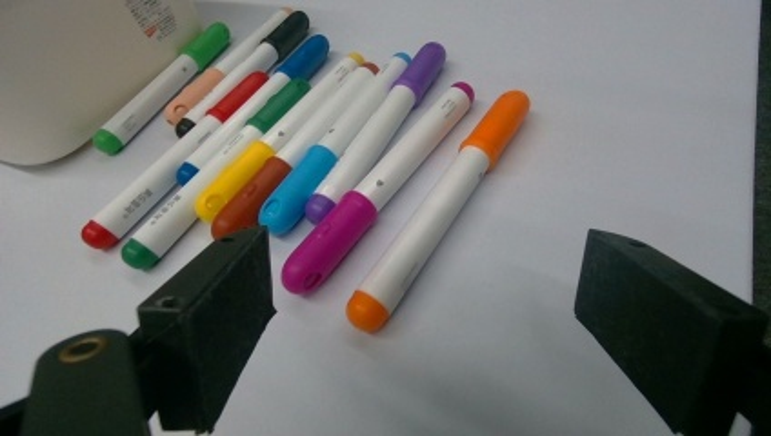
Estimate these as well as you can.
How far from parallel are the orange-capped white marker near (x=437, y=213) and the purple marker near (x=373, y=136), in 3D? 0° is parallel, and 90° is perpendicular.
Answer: 6°.
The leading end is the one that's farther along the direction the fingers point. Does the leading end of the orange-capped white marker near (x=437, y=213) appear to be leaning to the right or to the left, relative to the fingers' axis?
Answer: Right.
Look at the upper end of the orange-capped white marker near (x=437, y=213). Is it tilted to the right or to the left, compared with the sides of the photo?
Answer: Right.
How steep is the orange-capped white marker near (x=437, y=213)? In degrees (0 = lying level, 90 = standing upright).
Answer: 1°.
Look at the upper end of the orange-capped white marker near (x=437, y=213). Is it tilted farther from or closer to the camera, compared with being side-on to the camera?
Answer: Farther.
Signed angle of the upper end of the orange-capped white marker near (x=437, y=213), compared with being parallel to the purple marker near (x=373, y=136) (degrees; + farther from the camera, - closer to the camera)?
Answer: -3
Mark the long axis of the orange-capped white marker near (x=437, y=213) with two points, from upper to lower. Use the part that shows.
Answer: (x=523, y=92) and (x=355, y=326)
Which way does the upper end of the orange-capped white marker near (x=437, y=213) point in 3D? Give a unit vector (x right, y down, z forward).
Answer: (0.56, -0.70, 0.44)
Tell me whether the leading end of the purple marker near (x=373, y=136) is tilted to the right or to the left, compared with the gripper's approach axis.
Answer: Right.
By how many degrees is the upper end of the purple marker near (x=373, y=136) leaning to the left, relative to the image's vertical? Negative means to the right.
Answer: -37
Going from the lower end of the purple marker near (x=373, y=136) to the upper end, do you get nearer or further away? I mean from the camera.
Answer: Further away.
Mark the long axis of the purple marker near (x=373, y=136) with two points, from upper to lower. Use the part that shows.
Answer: (x=441, y=47) and (x=310, y=220)
